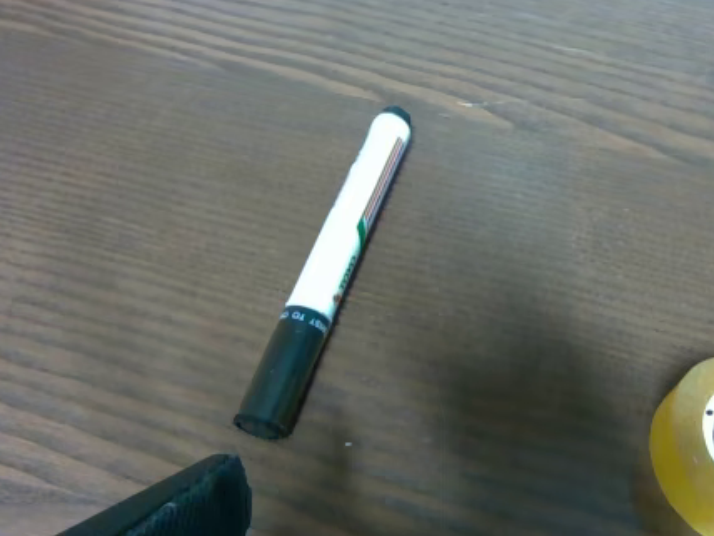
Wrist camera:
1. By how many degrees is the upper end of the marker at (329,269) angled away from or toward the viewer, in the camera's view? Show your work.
Ends: upper (400,108); lower (257,436)
Axis, lower to upper (right, down, forward): (0.32, -0.80, 0.51)
Result: 33 deg away.
